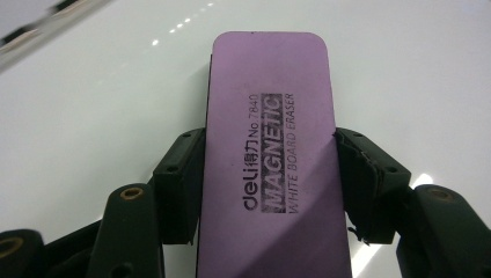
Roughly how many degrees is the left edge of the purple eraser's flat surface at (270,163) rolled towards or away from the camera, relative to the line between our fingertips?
1 degree towards
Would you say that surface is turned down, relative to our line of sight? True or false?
false
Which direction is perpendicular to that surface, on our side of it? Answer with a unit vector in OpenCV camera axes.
[0.01, -0.33, -0.94]
